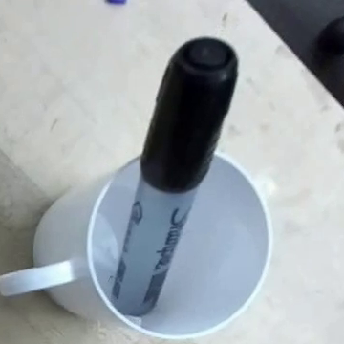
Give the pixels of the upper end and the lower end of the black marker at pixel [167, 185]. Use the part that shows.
[211, 38] and [129, 316]

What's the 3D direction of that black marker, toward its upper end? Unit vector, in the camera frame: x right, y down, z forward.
x=0.17, y=-0.70, z=-0.69

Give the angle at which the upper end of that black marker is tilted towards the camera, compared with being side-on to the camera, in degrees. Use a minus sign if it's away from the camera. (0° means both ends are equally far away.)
47

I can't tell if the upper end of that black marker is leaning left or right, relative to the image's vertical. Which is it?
Right

